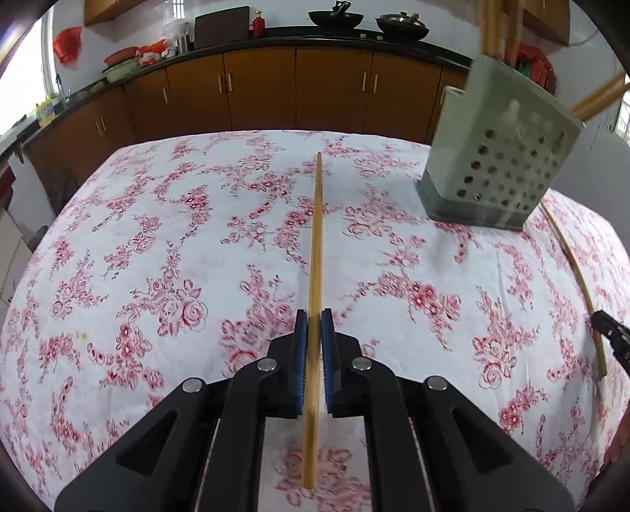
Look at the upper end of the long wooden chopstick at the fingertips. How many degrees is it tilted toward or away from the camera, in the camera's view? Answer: 37° away from the camera
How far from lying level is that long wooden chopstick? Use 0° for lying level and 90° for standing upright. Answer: 1°
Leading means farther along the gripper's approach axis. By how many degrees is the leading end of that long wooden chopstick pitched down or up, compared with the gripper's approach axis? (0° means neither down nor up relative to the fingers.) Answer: 38° up
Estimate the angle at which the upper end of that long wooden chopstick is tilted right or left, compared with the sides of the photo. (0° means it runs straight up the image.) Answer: 2° right
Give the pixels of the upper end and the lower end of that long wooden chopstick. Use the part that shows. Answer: <319, 152> and <309, 488>
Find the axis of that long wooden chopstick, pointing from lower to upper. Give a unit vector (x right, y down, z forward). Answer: [0.03, -0.80, 0.60]
